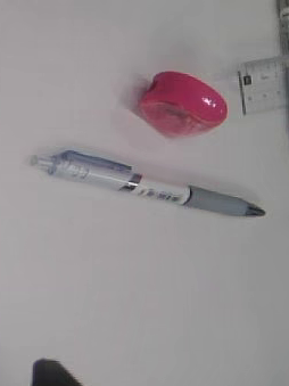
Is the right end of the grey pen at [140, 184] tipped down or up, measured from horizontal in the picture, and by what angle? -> 15 degrees down.
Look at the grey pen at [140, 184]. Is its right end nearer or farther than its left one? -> Farther.
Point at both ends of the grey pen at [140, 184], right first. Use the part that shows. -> [263, 216] and [32, 155]
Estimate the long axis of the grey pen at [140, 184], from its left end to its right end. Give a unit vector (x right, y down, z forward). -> [0.82, 0.25, 0.51]
